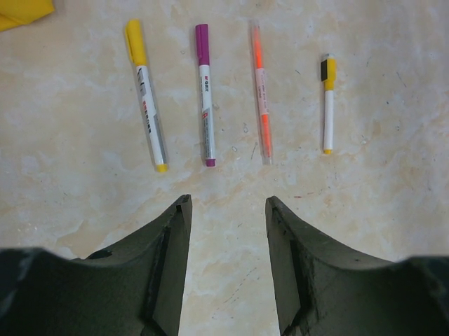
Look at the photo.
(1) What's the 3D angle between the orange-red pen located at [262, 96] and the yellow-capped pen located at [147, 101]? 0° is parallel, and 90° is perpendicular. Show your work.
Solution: Ends: upper [254, 21]; lower [268, 164]
Axis, lower to upper (right, down, forward): [-0.11, -0.99, -0.05]
Other ends: upper [130, 19]; lower [163, 172]
Other axis, lower to upper: [-0.20, -0.98, -0.06]
Result: 6°
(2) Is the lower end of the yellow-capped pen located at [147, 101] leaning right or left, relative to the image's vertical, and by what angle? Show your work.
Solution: Ends: lower [163, 172]; upper [130, 19]
Result: 12° right
